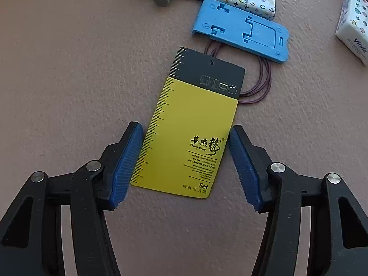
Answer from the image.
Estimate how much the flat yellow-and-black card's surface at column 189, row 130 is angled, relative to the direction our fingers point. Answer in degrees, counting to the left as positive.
-2

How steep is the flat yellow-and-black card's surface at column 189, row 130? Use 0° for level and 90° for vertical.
3°

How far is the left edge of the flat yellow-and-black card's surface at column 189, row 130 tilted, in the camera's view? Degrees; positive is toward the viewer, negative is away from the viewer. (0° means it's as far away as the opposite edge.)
3

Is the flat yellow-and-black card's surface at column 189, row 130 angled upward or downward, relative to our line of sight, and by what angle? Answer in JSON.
{"direction": "up", "degrees": 3}

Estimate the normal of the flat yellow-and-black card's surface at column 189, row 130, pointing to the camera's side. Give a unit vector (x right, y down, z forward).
x=0.03, y=-0.01, z=-1.00

